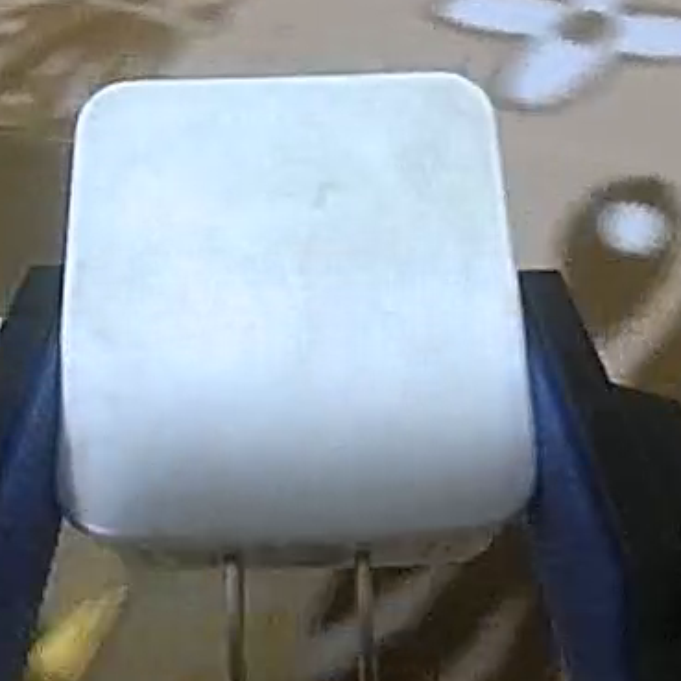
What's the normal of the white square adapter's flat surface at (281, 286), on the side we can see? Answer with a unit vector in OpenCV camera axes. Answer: x=0.06, y=-0.40, z=-0.91
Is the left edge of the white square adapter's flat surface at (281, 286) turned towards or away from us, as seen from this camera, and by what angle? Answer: 1 degree towards us.
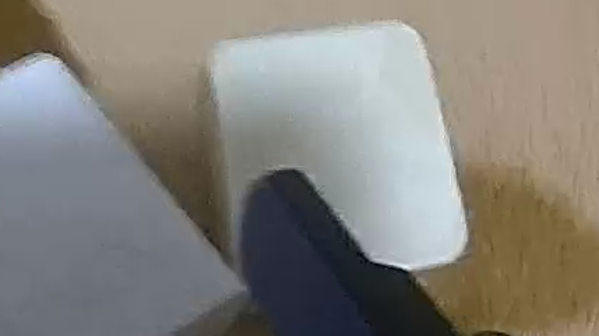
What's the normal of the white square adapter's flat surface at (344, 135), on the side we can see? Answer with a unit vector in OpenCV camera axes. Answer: x=0.19, y=-0.32, z=-0.93
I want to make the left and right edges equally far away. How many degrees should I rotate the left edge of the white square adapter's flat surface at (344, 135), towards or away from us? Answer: Turn it 15 degrees away from us.
